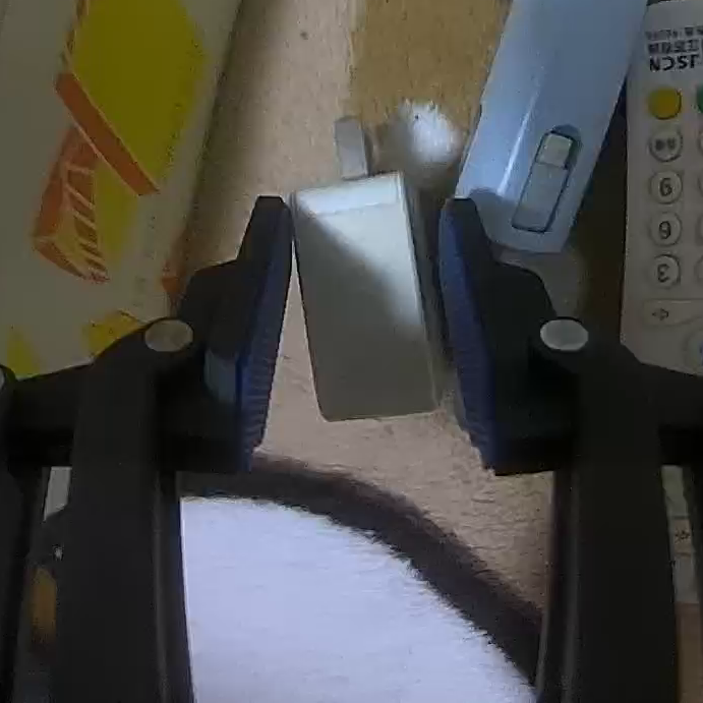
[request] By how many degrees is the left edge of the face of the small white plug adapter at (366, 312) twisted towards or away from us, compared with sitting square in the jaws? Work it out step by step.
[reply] Normal (right, down, forward): [-0.18, 0.29, -0.94]
Line between the fingertips: [1.00, 0.00, -0.01]
Result: Away by 10°
